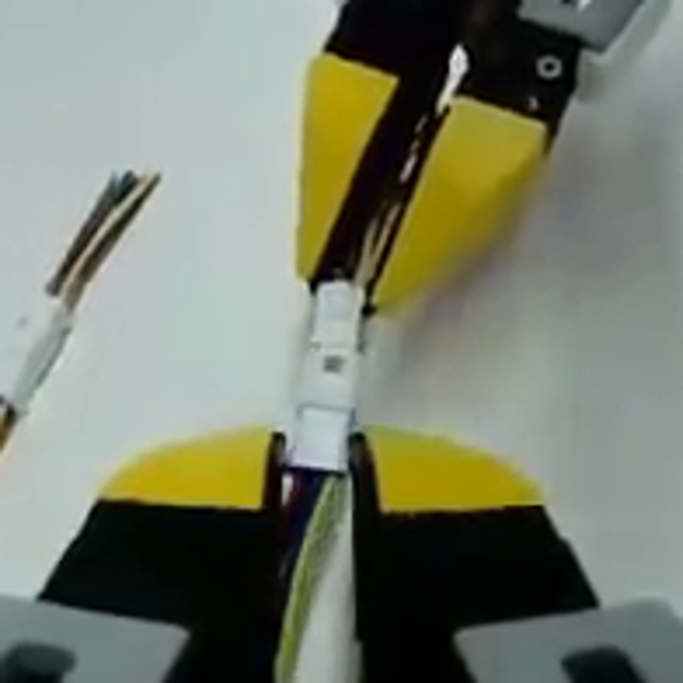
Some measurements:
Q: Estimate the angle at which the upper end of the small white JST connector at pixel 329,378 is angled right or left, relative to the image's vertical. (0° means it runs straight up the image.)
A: 8° right.
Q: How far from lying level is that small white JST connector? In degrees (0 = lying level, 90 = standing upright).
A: 4°.
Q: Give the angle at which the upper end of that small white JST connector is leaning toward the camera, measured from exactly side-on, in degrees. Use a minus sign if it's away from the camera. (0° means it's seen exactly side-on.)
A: -32
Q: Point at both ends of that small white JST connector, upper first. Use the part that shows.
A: 342,285 and 316,471
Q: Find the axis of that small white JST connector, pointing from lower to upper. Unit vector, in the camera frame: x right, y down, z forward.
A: [0.10, -0.82, 0.57]
